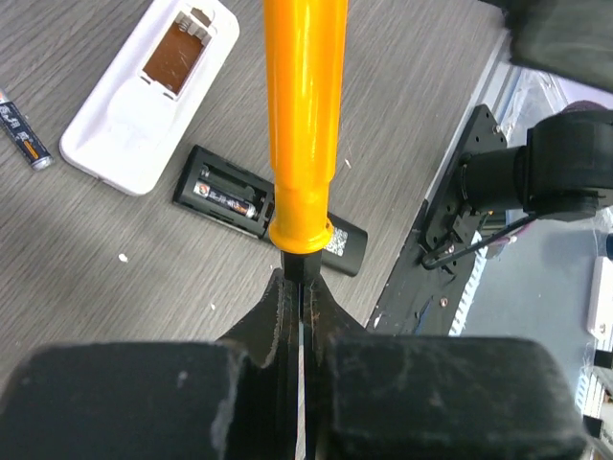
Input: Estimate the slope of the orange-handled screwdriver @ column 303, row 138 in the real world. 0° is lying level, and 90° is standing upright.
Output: 35 degrees
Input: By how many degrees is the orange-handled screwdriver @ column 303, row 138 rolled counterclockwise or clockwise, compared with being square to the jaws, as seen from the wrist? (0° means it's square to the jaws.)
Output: Clockwise by 1 degree
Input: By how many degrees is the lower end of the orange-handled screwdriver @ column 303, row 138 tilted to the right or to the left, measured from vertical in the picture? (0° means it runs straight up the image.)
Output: To the left by 1 degree
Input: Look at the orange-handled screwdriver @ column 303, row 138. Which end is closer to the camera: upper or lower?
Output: The upper end
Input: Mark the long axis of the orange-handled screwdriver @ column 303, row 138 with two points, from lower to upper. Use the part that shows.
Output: column 301, row 258 and column 304, row 0
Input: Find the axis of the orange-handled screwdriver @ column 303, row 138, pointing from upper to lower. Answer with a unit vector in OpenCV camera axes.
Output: x=-0.02, y=0.76, z=0.65
